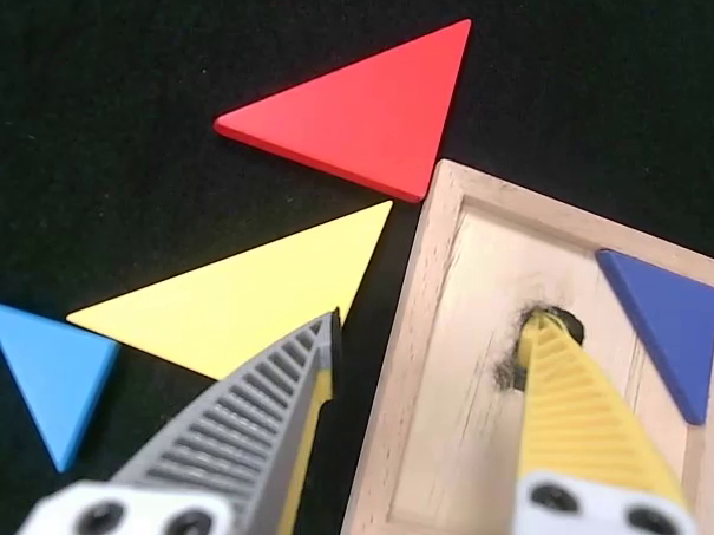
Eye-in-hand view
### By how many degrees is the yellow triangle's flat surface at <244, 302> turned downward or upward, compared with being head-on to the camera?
2° upward

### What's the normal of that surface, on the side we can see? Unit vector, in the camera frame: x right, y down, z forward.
[0.21, -0.09, -0.97]

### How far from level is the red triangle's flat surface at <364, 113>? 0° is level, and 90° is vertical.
2°

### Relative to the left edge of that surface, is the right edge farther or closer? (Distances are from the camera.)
farther

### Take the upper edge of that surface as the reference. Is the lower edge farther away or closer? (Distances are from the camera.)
closer

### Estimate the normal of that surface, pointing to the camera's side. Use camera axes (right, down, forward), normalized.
[0.20, -0.11, -0.97]

